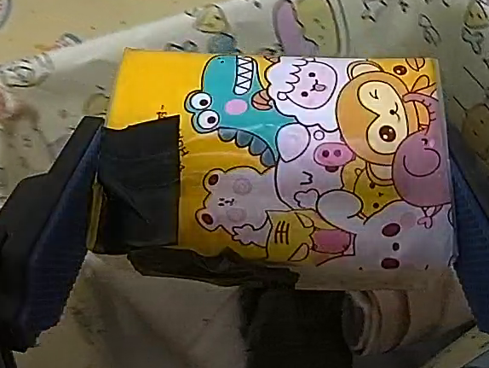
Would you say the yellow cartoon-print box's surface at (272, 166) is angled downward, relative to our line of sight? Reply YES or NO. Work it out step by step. Normal (right, down, forward): (-0.06, -0.30, -0.95)
Result: NO
